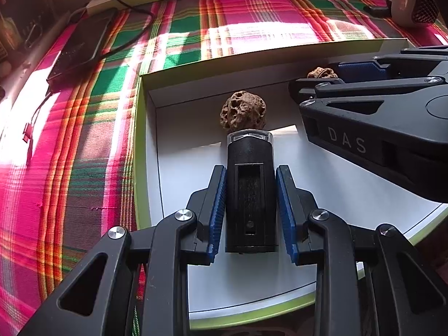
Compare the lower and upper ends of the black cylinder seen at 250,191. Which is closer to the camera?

The lower end

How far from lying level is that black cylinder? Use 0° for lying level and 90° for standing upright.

3°

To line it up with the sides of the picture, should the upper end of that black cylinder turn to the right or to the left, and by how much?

Turn it 1° to the right

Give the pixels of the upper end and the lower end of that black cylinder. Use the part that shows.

248,129 and 251,253

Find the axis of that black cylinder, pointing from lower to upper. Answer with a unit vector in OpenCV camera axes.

x=0.03, y=-0.93, z=0.36

